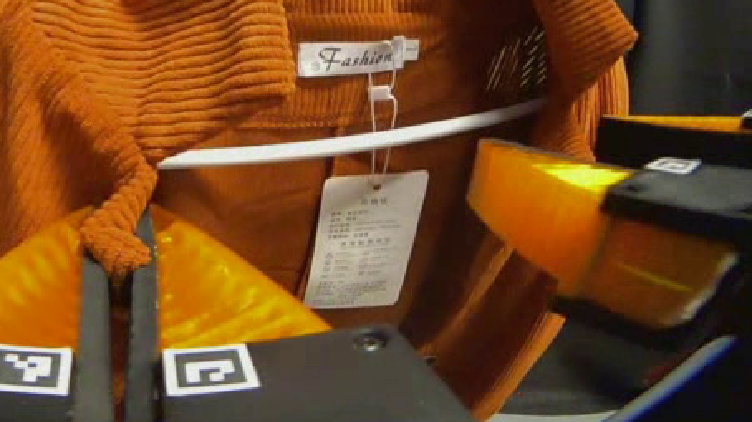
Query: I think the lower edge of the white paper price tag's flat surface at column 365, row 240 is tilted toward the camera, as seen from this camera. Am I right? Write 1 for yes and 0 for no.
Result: 0
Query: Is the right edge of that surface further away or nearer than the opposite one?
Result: further away
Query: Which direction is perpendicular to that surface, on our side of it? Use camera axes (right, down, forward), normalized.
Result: (0.24, 0.35, -0.91)
